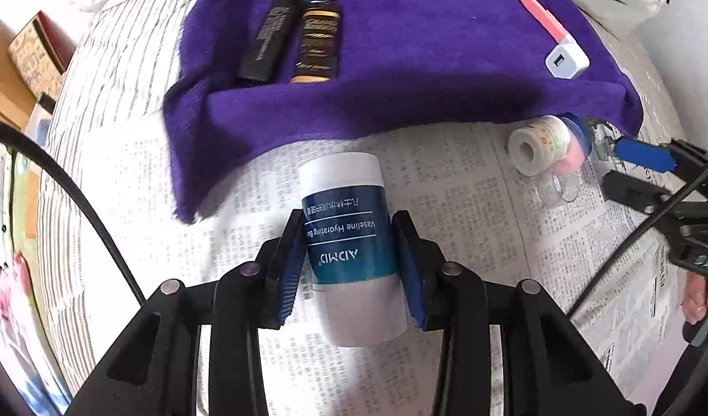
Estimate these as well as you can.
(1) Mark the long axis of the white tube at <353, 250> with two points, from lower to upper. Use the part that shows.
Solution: <365, 346> and <342, 153>
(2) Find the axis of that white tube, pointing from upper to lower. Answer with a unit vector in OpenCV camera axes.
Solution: [0.12, 0.99, -0.05]
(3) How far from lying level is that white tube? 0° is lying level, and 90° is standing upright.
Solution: 7 degrees.
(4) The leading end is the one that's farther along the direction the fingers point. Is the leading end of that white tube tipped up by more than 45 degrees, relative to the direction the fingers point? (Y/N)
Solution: Y
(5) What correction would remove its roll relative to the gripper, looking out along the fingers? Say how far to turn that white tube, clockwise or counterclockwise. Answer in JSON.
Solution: {"turn": "clockwise", "degrees": 8}
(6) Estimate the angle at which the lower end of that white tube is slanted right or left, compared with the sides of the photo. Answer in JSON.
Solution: {"direction": "right", "degrees": 7}
